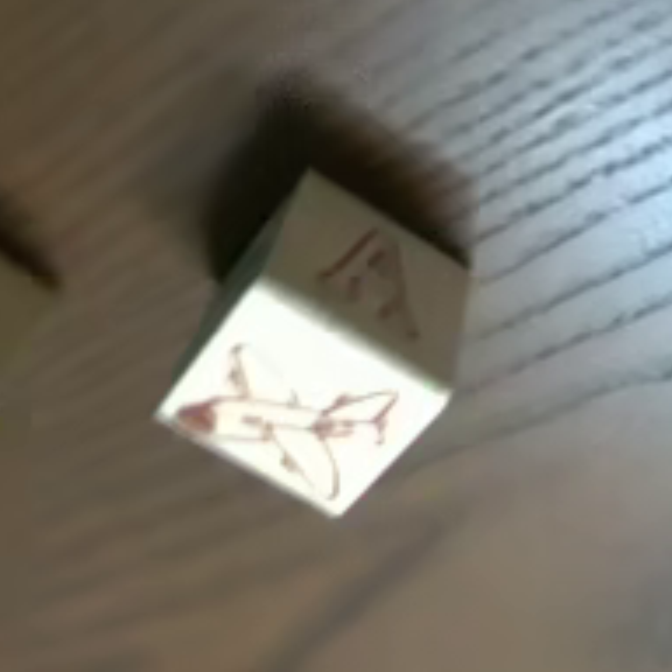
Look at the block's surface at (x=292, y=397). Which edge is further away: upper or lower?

lower

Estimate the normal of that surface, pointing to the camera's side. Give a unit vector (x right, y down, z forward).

[-0.18, 0.62, -0.77]

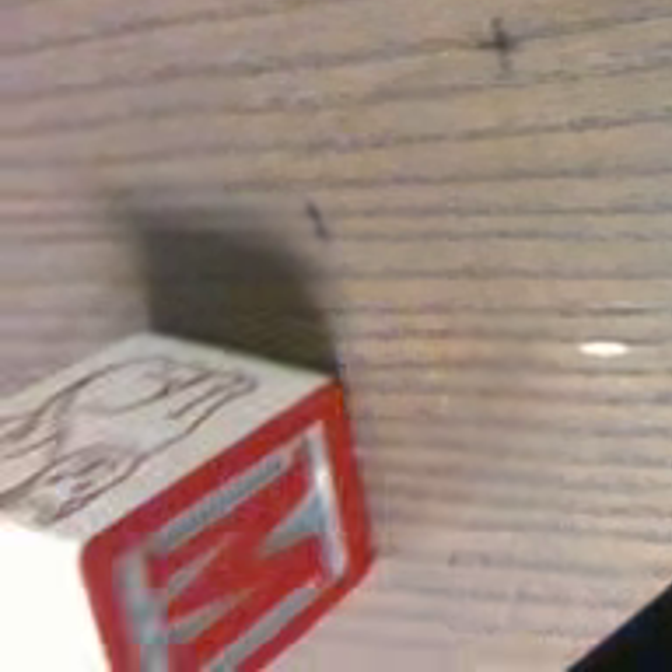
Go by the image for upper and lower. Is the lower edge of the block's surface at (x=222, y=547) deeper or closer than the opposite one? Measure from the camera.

deeper

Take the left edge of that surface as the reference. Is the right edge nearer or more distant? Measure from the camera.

more distant

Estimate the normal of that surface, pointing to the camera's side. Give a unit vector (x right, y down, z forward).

[0.66, 0.21, -0.72]

